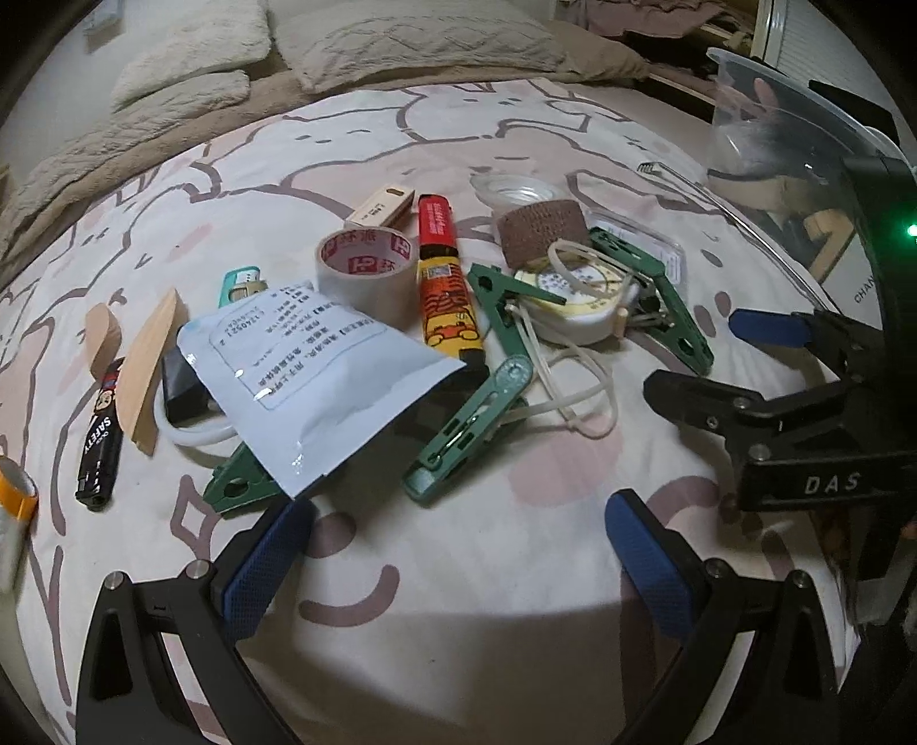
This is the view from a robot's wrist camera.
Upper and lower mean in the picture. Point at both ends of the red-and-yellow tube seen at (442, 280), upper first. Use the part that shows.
(429, 193) and (455, 368)

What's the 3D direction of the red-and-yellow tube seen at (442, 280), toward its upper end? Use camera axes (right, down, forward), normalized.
(-0.12, -0.78, 0.62)

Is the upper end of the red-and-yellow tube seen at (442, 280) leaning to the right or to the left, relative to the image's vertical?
left

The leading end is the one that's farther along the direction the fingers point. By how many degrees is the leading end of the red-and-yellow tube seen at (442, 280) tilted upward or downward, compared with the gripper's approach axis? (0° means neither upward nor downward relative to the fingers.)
up by 39 deg

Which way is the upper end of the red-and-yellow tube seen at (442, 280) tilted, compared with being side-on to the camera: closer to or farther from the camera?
farther

